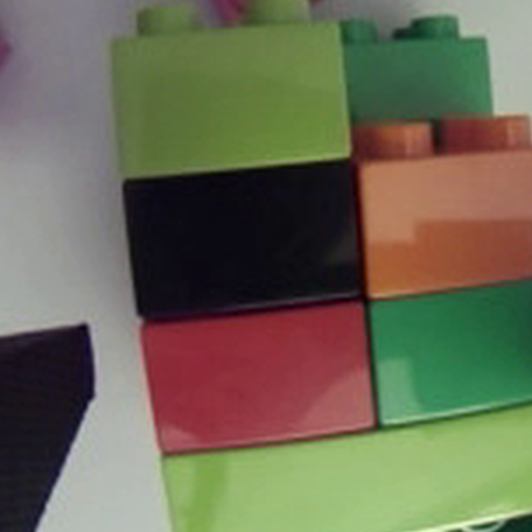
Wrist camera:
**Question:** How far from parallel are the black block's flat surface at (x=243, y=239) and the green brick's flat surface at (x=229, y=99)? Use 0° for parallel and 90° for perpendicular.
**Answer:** 1°

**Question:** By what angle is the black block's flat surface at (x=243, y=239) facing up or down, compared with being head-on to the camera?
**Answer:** down by 5°

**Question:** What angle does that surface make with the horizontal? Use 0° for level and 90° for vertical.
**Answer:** 2°

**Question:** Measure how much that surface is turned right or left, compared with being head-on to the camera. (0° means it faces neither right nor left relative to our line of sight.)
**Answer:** right by 3°

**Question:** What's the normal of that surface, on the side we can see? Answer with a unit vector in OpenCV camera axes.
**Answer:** [0.07, 0.12, -0.99]

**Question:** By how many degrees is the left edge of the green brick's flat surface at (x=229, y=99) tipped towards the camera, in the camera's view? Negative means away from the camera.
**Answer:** 2

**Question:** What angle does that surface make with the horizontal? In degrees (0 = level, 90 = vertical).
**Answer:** 1°

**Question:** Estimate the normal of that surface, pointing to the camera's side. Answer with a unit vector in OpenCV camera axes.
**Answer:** [0.07, 0.14, -0.99]

